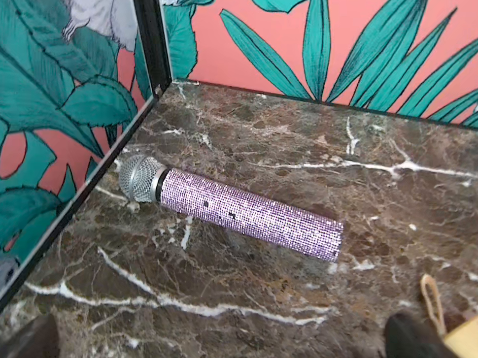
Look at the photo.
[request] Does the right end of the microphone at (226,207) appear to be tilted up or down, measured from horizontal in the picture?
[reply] Down
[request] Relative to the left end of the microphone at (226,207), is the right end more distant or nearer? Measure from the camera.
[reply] Nearer
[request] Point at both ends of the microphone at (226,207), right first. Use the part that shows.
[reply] (340,246) and (119,169)
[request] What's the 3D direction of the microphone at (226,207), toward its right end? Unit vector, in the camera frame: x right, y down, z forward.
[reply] [0.94, 0.28, -0.19]
